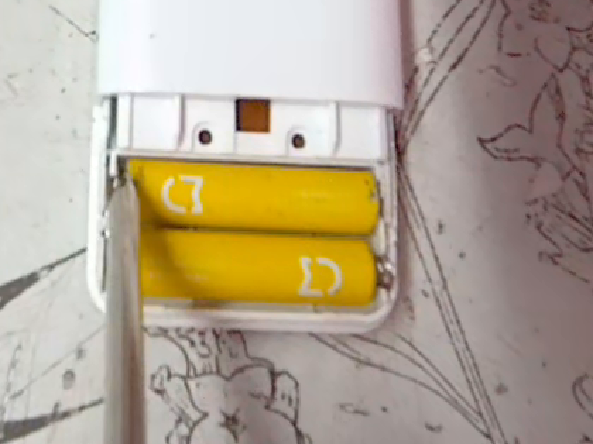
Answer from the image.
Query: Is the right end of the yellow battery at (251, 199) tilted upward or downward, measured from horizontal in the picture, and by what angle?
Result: Down by 4 degrees.
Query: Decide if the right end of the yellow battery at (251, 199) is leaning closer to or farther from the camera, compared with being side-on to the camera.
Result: Farther.
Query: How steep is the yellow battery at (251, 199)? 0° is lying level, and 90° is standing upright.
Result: 2 degrees.
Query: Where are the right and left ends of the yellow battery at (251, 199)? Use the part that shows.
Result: (380, 207) and (127, 191)
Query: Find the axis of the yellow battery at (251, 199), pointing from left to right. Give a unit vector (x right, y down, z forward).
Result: x=0.98, y=0.04, z=0.21
